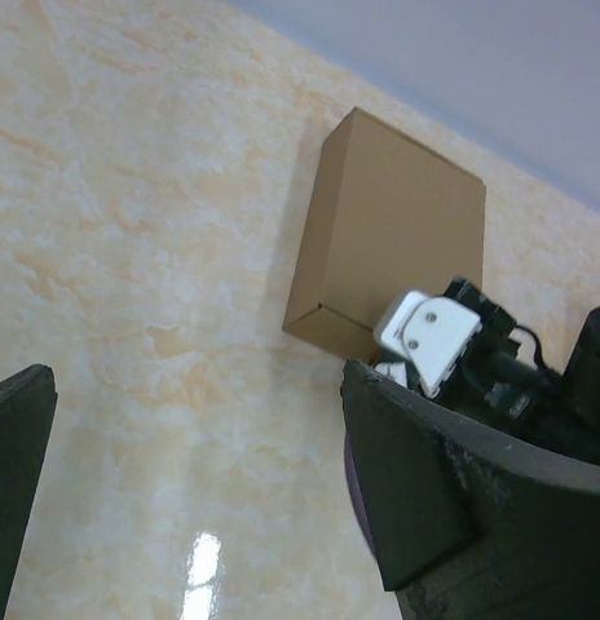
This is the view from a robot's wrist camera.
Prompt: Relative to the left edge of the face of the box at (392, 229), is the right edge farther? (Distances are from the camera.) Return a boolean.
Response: true

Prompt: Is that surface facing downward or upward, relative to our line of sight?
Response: up

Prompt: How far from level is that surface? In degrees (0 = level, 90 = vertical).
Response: 1°

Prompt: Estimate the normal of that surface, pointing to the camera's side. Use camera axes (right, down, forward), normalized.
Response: [0.53, -0.35, -0.78]

